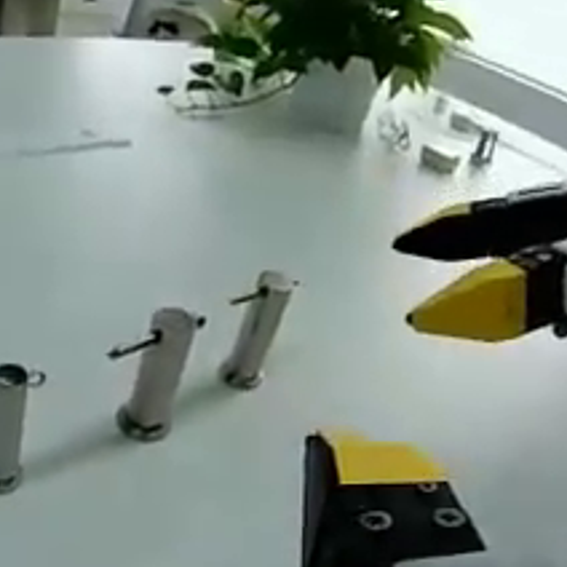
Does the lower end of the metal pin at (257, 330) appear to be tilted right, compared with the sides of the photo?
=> No
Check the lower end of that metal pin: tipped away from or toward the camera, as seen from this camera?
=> Away
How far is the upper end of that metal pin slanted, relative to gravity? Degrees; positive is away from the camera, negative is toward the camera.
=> 2
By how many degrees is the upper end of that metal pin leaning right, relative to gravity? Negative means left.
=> -1
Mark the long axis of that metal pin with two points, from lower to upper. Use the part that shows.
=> (234, 387) and (278, 272)
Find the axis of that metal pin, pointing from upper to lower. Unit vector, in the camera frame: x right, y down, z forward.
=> x=-0.30, y=0.85, z=0.43
